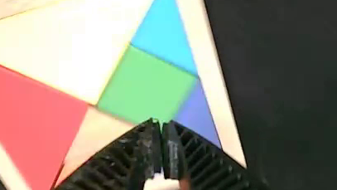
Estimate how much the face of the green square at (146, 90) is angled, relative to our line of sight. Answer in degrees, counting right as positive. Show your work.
Normal (right, down, forward): x=0.12, y=0.45, z=-0.88
Result: 4

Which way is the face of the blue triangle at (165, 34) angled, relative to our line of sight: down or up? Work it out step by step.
Normal (right, down, forward): x=0.13, y=0.43, z=-0.89
Result: down

